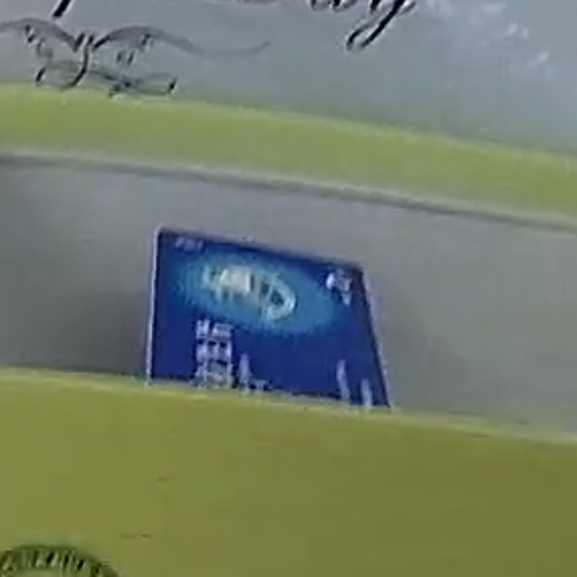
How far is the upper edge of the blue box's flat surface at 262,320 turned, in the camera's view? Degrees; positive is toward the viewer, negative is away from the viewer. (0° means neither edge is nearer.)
-63
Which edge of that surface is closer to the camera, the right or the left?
left
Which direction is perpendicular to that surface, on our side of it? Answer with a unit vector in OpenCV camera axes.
(0.22, -0.88, -0.42)
